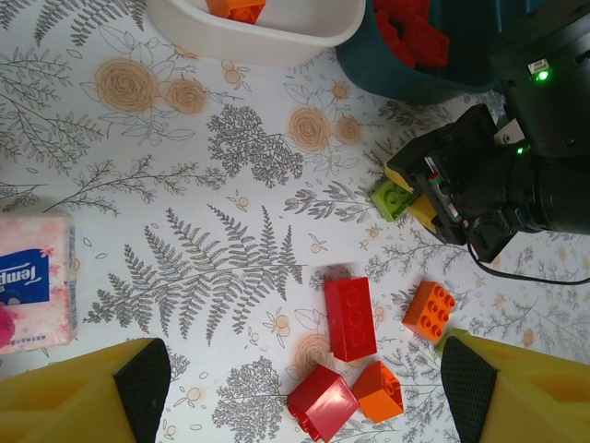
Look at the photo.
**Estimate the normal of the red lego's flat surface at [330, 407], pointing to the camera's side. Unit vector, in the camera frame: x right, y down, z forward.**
x=0.42, y=-0.11, z=-0.90

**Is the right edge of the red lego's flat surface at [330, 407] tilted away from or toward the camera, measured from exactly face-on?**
Away from the camera.

